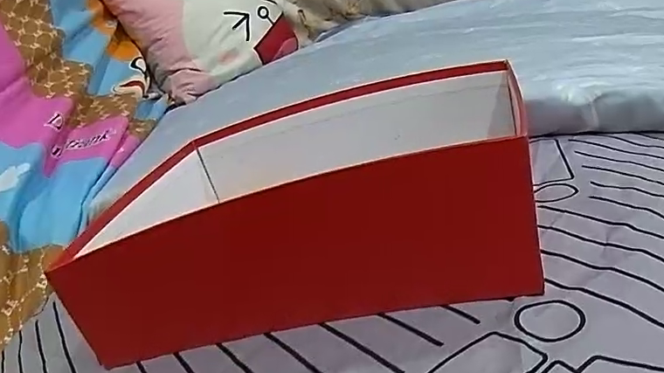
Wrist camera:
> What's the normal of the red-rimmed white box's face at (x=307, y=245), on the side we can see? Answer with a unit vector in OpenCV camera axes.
(-0.21, 0.42, -0.88)
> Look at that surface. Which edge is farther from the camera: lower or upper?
The lower edge
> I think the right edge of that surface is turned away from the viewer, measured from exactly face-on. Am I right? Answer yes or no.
No
